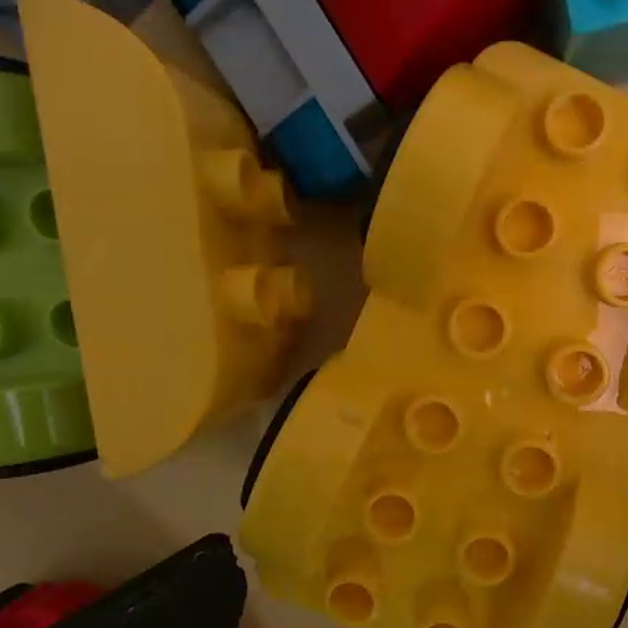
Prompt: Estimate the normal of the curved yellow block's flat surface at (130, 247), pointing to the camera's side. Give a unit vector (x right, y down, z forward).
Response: x=-0.27, y=0.07, z=-0.96

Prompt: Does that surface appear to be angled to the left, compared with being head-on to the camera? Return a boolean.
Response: True

